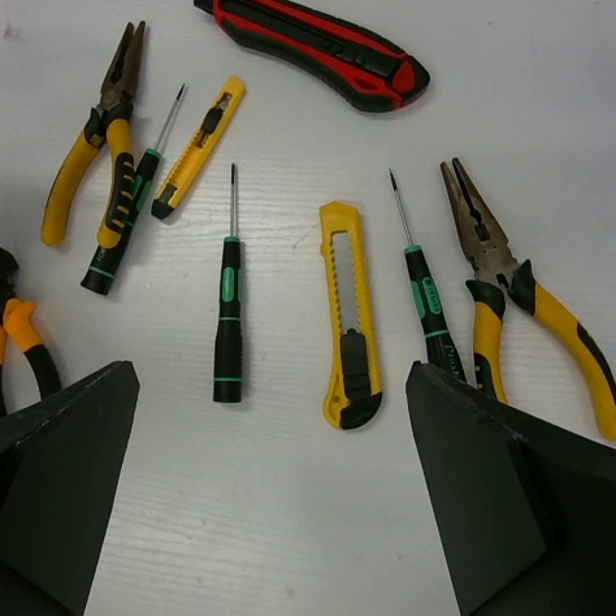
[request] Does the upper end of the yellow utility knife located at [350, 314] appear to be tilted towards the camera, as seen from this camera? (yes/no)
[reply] no
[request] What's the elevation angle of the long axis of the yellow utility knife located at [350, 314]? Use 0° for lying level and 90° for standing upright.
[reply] 2 degrees
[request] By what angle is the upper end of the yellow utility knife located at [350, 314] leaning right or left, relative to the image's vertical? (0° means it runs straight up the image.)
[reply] left by 4 degrees
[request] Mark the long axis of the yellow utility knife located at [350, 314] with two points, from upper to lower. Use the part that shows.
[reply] [341, 201] and [359, 429]
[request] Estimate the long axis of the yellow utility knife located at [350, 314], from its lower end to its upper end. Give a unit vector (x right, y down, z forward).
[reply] [-0.06, -0.99, 0.16]
